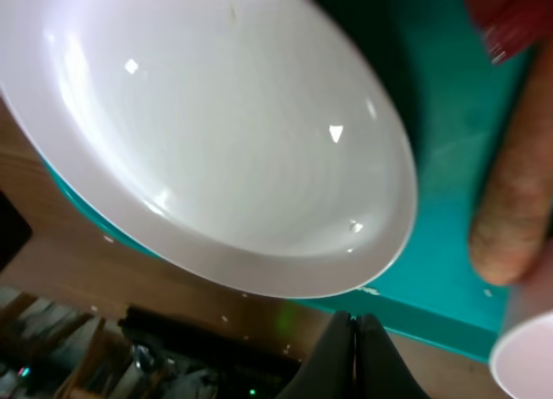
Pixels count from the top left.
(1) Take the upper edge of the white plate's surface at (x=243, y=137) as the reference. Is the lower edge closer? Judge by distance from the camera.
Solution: no
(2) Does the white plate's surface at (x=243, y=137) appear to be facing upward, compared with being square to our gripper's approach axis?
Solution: no
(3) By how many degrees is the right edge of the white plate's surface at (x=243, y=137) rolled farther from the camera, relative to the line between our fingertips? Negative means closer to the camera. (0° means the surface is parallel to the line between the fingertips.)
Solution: -13
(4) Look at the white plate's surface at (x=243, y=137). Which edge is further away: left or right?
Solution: left
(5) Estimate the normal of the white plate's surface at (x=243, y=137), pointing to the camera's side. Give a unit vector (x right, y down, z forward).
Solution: [-0.38, 0.68, -0.63]
